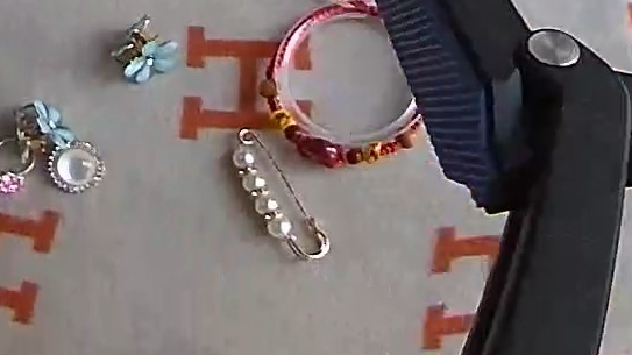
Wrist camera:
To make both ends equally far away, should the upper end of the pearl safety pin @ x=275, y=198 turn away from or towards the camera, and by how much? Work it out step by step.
Ends: upper x=236, y=132; lower x=314, y=263
Axis, lower to upper (right, down, forward): (-0.51, -0.85, 0.12)
Result: turn it 7 deg towards the camera
